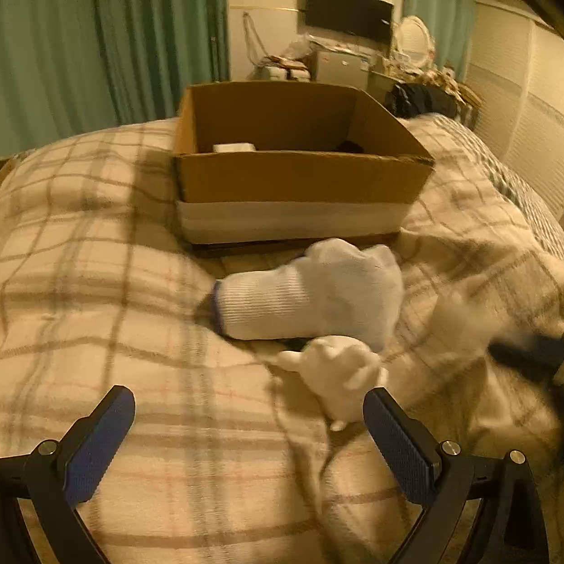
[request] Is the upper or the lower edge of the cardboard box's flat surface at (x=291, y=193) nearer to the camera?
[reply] Upper.
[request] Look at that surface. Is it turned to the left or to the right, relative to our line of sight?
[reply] Right.
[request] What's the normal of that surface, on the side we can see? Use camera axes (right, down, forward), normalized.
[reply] [0.19, 0.81, -0.56]
